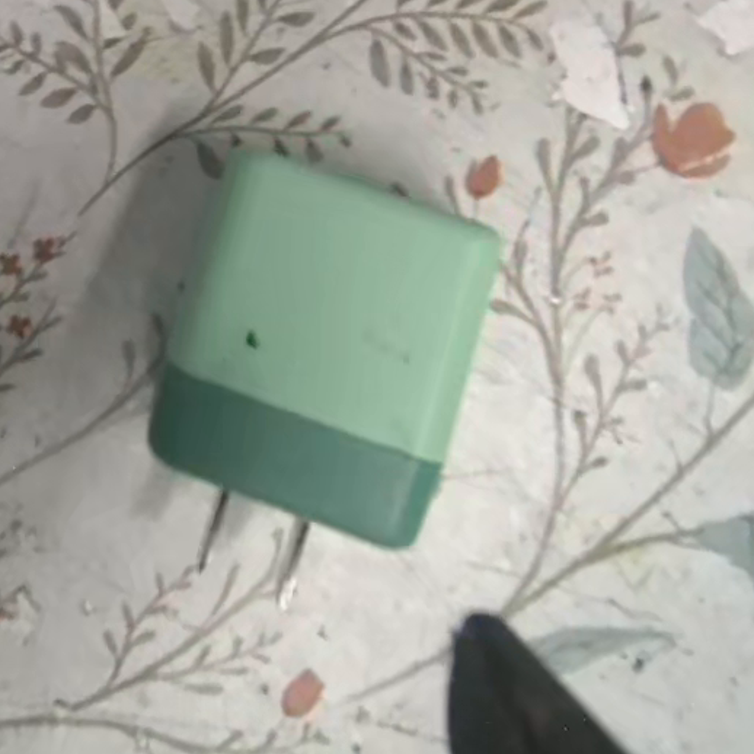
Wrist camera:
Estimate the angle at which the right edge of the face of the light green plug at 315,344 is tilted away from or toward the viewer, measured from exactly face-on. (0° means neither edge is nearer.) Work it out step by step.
Normal (right, down, forward): x=0.16, y=0.21, z=-0.96
Result: 6 deg away from the viewer

